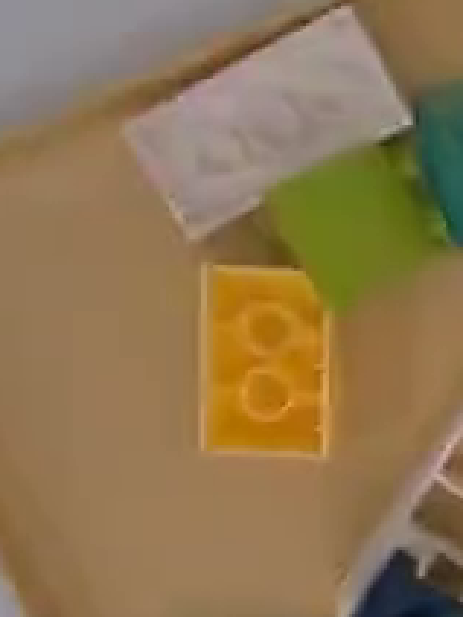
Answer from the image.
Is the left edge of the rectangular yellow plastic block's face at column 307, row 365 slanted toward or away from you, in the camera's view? away
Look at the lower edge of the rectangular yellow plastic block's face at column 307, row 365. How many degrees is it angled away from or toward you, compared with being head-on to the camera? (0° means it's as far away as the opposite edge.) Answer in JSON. {"direction": "away", "degrees": 5}
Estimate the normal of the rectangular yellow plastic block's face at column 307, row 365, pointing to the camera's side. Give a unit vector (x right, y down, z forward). [-0.28, 0.04, -0.96]
